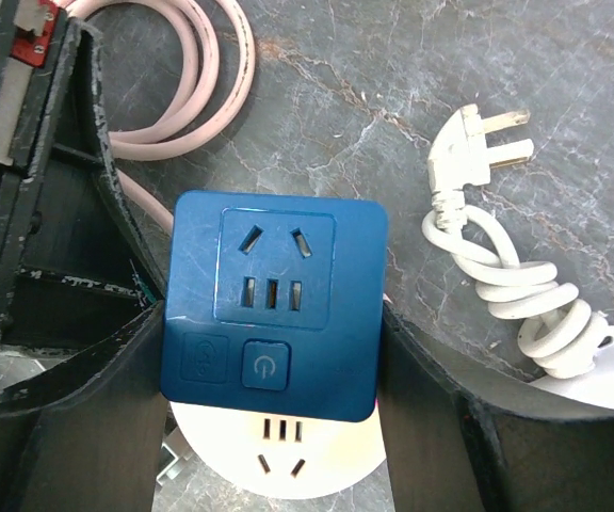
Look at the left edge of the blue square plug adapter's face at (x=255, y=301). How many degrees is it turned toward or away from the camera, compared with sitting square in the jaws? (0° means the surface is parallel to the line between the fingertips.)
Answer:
6 degrees away
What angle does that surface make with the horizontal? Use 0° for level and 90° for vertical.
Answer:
3 degrees
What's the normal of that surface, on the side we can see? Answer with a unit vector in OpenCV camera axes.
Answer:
(-0.04, -0.08, -1.00)
